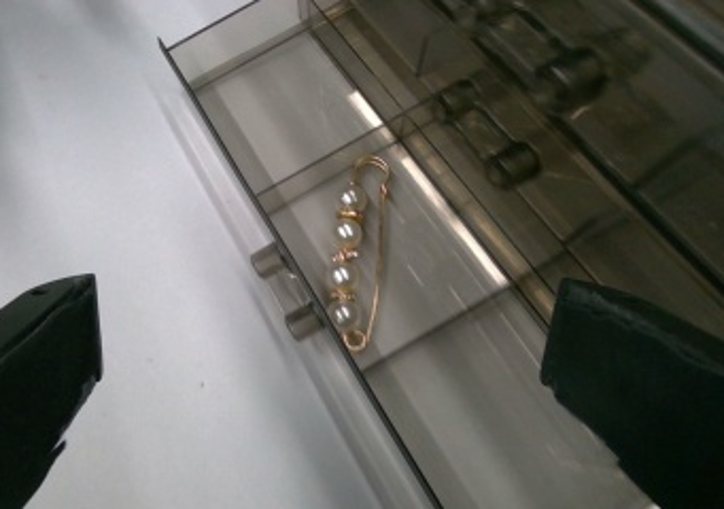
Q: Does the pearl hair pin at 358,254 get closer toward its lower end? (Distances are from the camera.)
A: yes
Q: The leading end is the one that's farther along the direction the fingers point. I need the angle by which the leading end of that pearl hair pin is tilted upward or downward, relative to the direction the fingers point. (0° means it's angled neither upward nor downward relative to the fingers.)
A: upward by 52°
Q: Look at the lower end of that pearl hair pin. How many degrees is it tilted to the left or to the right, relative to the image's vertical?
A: to the left by 5°
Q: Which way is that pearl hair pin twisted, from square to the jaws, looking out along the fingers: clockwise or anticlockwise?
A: clockwise
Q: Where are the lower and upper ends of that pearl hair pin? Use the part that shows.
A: 349,352 and 367,155
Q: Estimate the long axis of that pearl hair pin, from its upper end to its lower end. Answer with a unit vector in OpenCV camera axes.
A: (-0.08, 0.93, -0.36)
